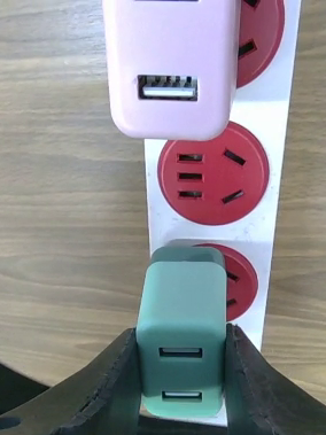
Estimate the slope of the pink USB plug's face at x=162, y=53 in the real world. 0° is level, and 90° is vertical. 16 deg
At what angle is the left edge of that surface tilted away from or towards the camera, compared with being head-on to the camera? away from the camera by 6 deg
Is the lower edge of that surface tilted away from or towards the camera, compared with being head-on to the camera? away from the camera
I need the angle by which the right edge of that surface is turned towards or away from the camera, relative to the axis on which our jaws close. towards the camera by 2 deg
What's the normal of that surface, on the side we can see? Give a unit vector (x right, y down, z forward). [-0.10, 0.46, -0.88]
